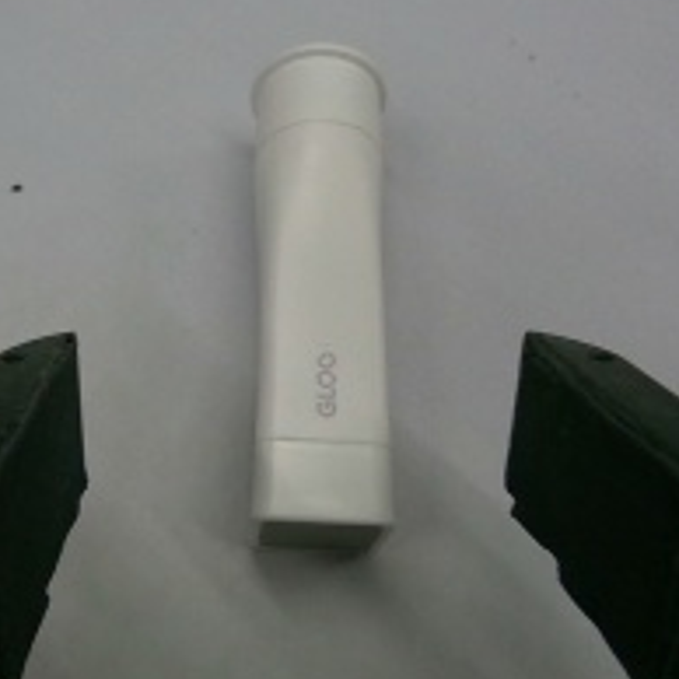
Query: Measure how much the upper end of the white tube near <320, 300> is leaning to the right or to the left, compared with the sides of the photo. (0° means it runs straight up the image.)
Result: to the left by 1°
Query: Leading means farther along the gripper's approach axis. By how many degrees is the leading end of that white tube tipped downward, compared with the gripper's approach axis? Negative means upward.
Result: -44
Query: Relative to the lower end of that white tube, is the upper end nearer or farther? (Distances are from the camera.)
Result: farther
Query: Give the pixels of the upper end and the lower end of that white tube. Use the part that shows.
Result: <315, 46> and <324, 547>
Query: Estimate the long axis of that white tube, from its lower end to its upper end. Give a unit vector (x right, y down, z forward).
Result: x=-0.03, y=-0.89, z=0.46
